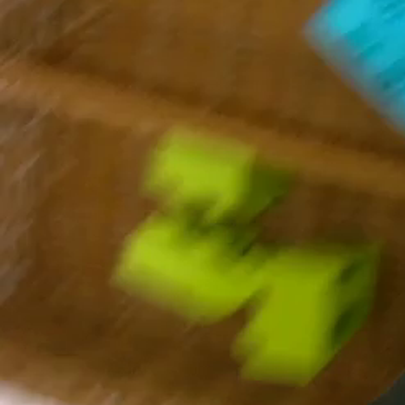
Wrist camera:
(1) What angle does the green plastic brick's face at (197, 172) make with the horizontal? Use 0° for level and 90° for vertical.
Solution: 1°.
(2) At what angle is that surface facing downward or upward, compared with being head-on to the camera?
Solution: 2° down.
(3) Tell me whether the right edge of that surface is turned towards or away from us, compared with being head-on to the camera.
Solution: Towards.
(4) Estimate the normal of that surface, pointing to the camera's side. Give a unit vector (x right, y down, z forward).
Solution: [-0.54, 0.07, -0.84]
